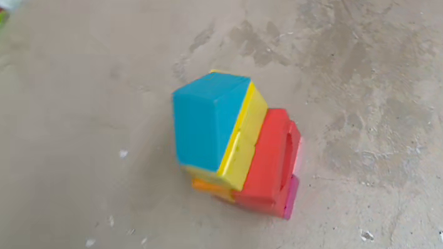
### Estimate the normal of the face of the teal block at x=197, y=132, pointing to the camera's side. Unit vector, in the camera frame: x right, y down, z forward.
(-0.50, 0.31, -0.81)

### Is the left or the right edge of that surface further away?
The left edge.

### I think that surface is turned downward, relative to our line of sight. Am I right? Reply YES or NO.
YES

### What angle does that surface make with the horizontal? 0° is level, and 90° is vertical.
42 deg.

